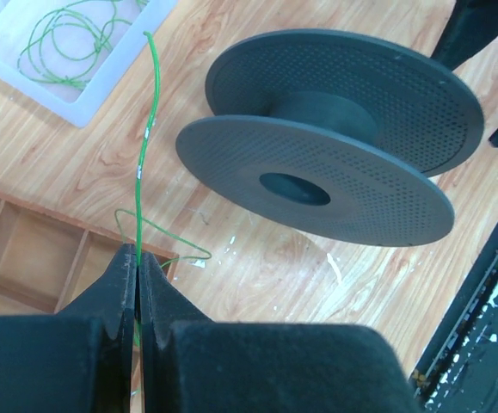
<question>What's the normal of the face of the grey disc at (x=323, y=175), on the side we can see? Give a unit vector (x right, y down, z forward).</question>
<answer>x=-0.39, y=0.87, z=-0.30</answer>
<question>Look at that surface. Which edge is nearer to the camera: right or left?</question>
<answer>The right edge</answer>
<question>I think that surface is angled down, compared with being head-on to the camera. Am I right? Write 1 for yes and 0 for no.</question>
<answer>1</answer>
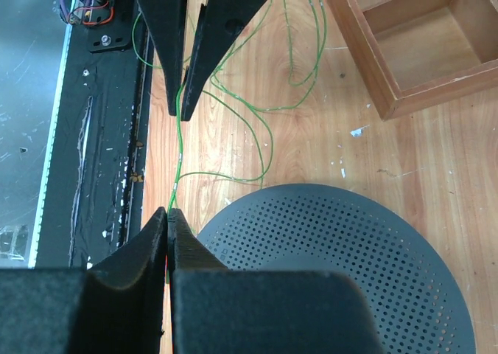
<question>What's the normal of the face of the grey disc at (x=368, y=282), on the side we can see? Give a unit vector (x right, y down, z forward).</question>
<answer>x=-0.15, y=-0.21, z=-0.97</answer>
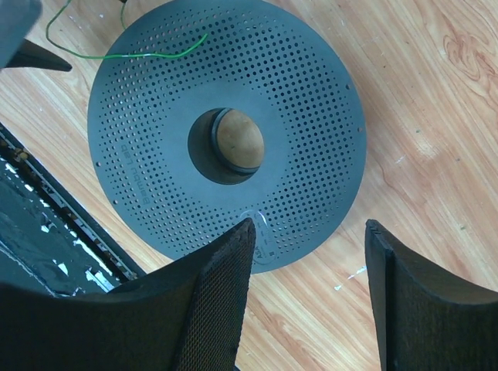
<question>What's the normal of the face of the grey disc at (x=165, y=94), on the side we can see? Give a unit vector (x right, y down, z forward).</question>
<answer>x=-0.23, y=0.24, z=-0.94</answer>
